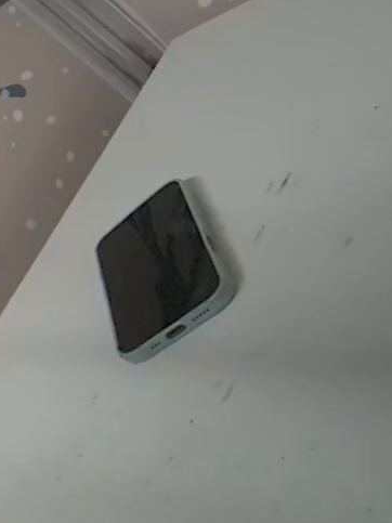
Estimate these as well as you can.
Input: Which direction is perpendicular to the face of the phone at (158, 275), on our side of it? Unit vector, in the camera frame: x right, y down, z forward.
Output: x=-0.62, y=-0.59, z=-0.52
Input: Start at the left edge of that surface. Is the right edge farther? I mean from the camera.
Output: no
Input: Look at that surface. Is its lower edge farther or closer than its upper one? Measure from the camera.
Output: closer
